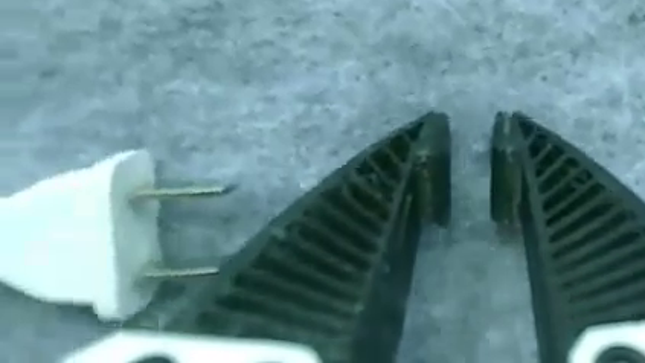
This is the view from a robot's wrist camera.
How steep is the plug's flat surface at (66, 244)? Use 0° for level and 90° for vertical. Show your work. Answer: Normal (right, down, forward): x=-0.32, y=0.26, z=-0.91
Up: x=-0.15, y=0.23, z=-0.96
Result: 10 degrees
